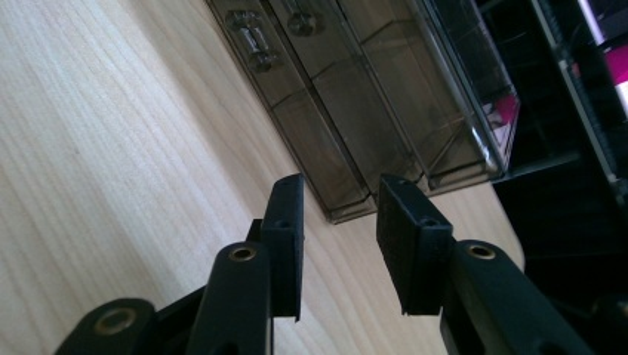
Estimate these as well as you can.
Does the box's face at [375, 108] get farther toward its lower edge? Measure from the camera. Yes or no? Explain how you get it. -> Normal (right, down, forward): x=-0.51, y=0.37, z=-0.77
Result: yes
